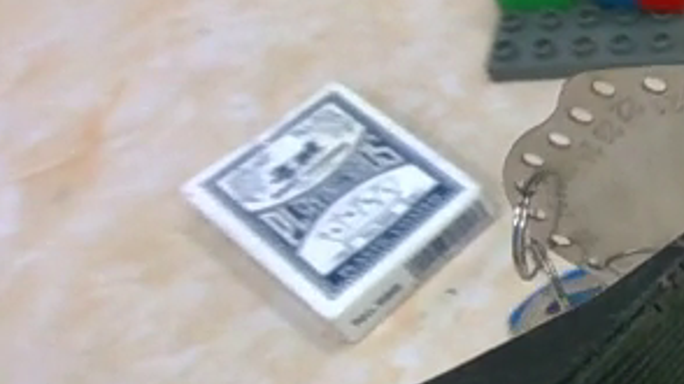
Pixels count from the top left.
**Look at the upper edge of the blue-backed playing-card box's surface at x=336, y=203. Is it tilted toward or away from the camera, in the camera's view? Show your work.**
Normal (right, down, forward): [-0.40, -0.57, -0.72]
Result: Away from the camera

